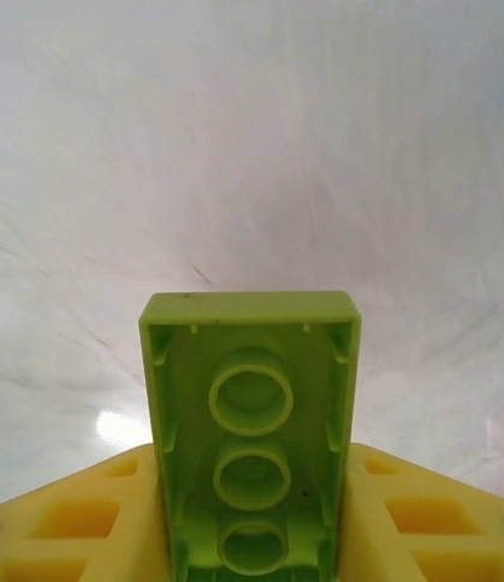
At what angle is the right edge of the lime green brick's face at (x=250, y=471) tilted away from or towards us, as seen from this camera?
1 degree towards
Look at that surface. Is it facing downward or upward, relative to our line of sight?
down
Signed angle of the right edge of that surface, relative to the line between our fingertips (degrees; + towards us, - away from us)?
1
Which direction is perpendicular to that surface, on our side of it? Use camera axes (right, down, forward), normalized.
x=-0.01, y=0.26, z=-0.97
